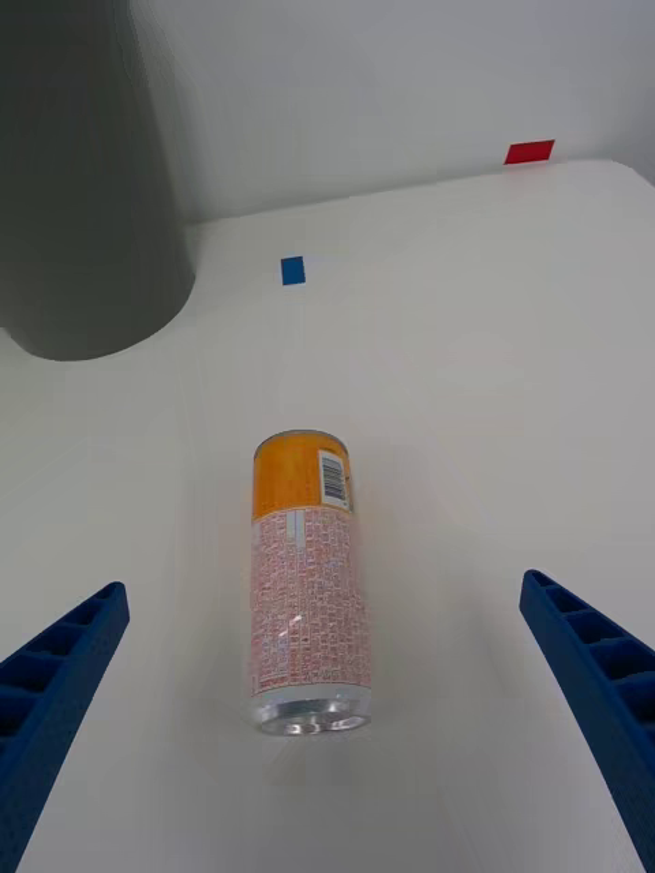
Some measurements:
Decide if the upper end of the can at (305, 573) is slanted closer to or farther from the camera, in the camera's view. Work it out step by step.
Ends: upper (300, 430); lower (310, 734)
Axis, lower to upper (right, down, forward): x=-0.05, y=-0.80, z=0.60
Result: farther
